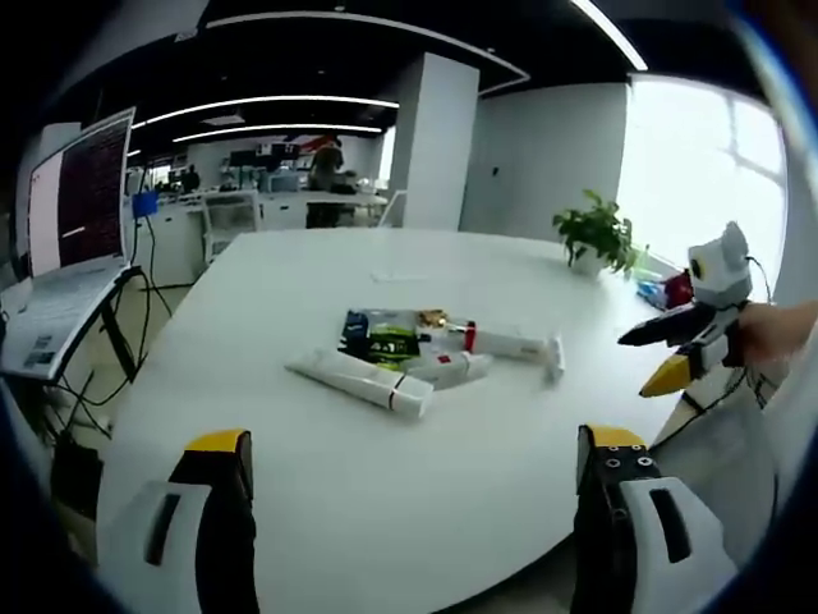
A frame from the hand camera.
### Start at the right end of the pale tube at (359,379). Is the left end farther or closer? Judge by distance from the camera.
farther

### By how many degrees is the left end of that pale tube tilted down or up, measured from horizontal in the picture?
20° up

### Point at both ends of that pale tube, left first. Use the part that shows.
(291,351) and (429,402)

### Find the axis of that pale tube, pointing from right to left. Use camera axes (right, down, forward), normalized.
[-0.90, -0.18, 0.39]

